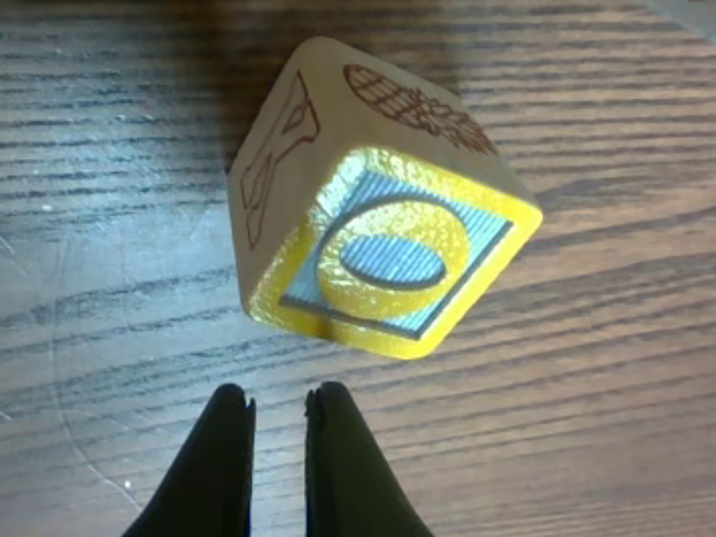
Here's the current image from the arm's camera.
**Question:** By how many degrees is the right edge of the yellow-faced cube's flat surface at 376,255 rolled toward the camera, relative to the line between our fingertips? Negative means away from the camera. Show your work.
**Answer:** Normal (right, down, forward): [0.16, 0.63, -0.76]
Line between the fingertips: [0.99, 0.00, 0.13]
Result: -3

